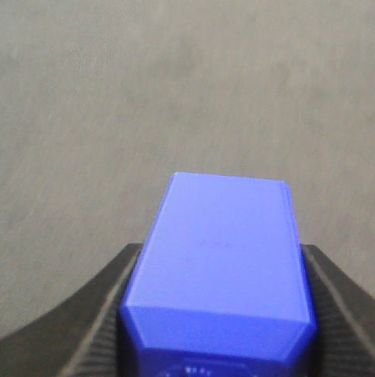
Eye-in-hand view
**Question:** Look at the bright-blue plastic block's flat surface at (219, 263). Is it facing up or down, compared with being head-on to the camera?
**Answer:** Up.

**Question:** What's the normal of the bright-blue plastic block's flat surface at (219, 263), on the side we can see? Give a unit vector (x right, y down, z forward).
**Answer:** [0.01, -0.89, -0.46]

